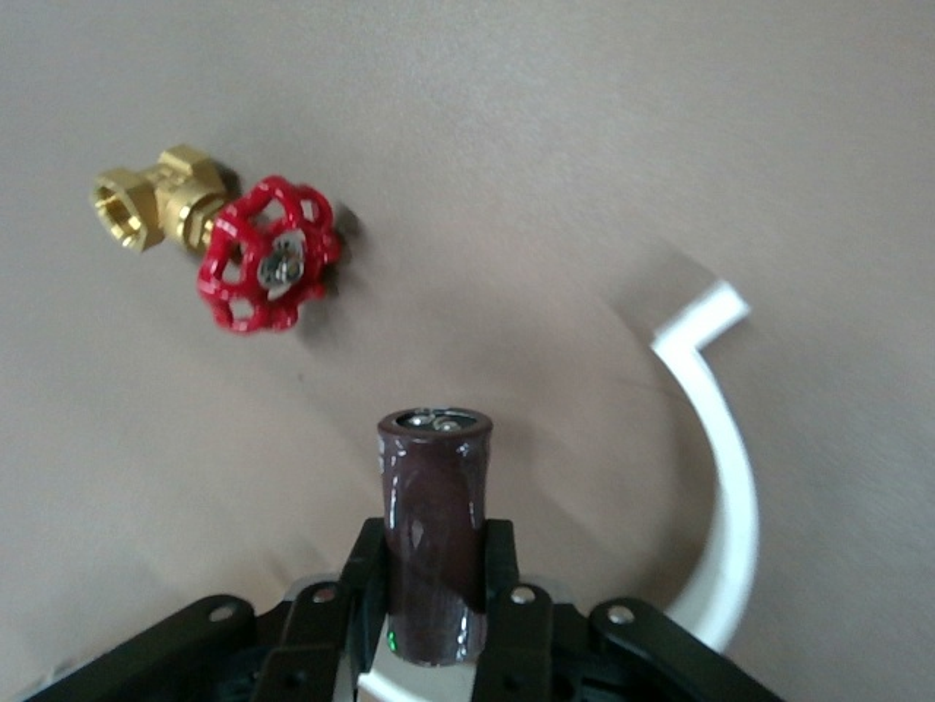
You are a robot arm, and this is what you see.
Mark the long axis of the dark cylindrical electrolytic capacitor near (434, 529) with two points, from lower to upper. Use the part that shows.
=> (438, 665) and (431, 408)
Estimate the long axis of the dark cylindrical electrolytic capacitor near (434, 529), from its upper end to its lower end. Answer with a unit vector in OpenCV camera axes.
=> (0.02, 0.99, 0.13)
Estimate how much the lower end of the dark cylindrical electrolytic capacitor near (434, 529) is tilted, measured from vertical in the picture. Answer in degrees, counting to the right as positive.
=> 2
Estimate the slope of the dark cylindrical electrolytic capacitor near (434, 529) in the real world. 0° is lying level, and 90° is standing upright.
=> 2 degrees
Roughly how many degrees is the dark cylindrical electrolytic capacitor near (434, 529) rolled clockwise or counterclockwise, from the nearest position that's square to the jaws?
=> 0 degrees
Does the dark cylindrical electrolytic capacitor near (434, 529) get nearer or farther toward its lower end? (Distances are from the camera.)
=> Farther
